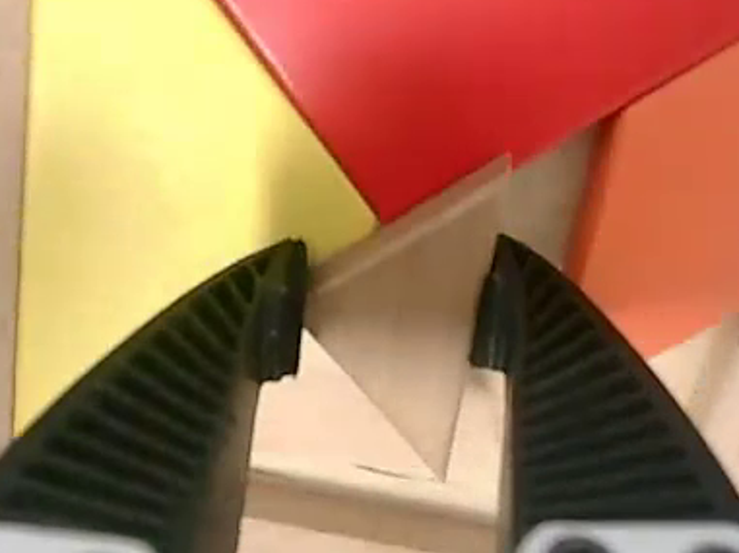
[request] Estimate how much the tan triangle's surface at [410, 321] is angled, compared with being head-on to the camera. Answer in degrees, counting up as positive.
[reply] -28
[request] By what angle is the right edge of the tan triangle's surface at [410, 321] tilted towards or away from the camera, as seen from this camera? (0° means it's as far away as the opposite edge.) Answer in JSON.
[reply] {"direction": "towards", "degrees": 4}
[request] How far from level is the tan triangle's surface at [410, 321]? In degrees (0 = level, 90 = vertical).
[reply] 4 degrees
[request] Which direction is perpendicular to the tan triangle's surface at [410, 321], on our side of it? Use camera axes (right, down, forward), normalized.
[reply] [-0.10, 0.43, -0.90]
